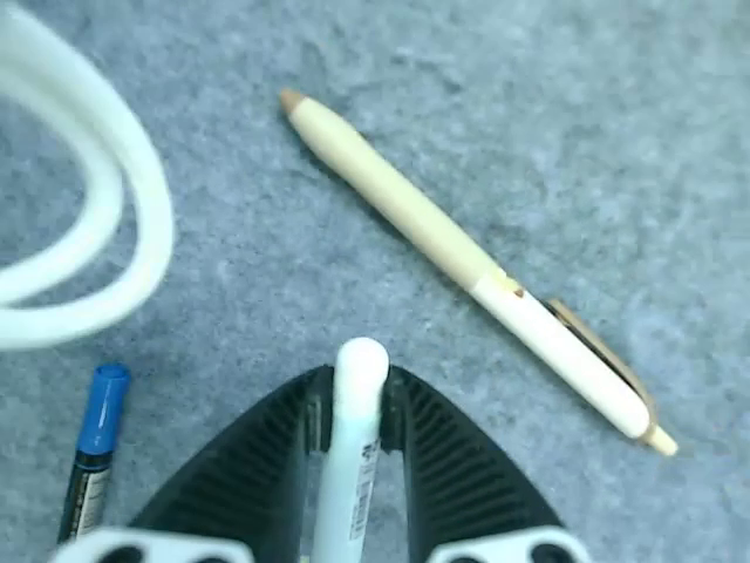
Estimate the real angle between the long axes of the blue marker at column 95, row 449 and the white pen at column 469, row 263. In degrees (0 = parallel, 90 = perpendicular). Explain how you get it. Ends: upper column 115, row 364; lower column 75, row 543
Axis, lower to upper (right, down, forward): [0.31, -0.93, -0.22]
Other ends: right column 678, row 449; left column 279, row 94
Other axis, left to right: [0.75, 0.64, 0.13]
Result: 67°
